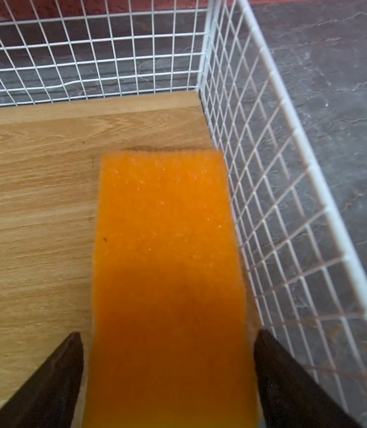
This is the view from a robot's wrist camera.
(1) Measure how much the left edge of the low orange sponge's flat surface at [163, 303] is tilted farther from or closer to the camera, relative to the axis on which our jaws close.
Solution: closer by 1 degree
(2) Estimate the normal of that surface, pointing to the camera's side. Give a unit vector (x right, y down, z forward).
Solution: x=0.09, y=-0.42, z=-0.90
